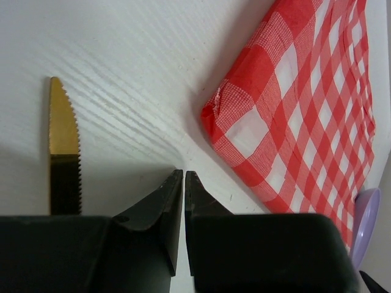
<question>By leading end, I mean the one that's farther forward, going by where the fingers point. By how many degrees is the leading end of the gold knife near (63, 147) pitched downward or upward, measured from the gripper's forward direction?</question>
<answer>52° up</answer>
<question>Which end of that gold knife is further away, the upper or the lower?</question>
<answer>Lower</answer>
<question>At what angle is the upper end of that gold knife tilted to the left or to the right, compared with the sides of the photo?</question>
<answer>4° left</answer>
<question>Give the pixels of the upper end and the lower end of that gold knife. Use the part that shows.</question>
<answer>(58, 77) and (69, 215)</answer>
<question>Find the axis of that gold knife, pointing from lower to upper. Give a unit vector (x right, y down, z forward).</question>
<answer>x=0.05, y=-0.98, z=-0.21</answer>
